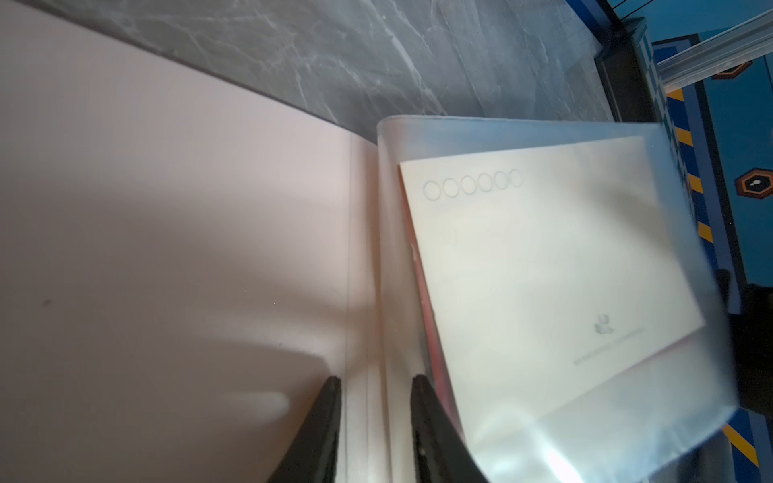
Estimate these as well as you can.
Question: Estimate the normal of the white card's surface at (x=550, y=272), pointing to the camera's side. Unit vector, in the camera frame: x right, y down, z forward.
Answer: [0.34, -0.13, -0.93]

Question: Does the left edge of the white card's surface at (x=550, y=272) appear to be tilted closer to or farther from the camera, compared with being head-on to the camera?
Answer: Closer to the camera

